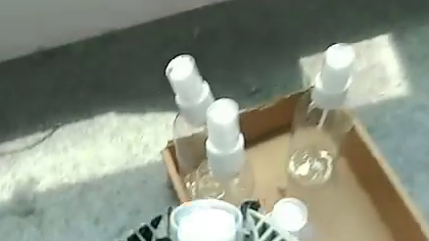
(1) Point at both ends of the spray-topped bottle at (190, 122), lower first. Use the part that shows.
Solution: (189, 189) and (191, 54)
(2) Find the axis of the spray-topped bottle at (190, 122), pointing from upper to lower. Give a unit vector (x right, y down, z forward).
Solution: [-0.04, 0.70, 0.71]
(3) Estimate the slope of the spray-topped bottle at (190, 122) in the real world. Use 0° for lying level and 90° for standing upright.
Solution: 78°.
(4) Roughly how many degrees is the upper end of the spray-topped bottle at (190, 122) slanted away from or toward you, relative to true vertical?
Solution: 10° away.
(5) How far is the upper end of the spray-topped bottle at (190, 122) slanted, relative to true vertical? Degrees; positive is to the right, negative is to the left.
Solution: 7
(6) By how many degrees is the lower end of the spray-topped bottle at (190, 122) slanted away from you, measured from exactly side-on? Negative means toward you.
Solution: 47
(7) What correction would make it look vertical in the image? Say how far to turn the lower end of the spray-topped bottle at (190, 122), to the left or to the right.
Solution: Turn it 1° right.
